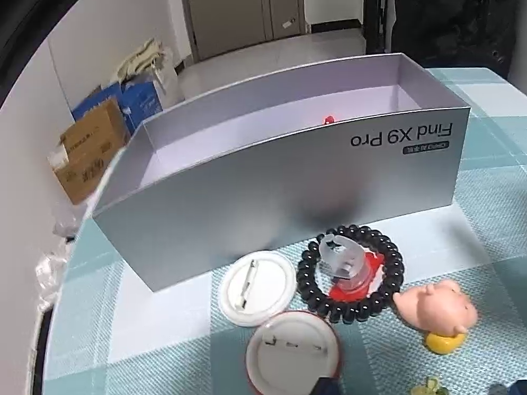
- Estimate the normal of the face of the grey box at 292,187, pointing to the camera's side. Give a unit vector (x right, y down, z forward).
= [0.06, 0.61, -0.79]
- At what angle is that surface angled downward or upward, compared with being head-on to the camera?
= 36 degrees down.
